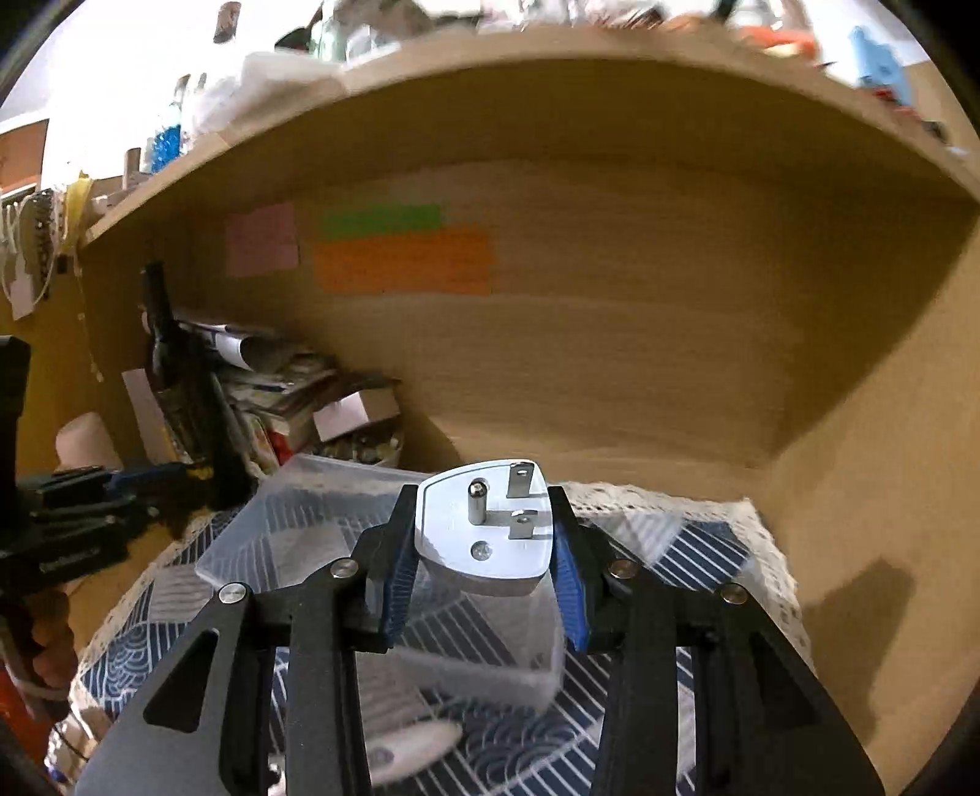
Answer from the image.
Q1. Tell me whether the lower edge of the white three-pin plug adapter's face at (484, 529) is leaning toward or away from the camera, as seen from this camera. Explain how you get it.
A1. Normal (right, down, forward): (-0.08, -0.69, -0.72)
Result: Toward

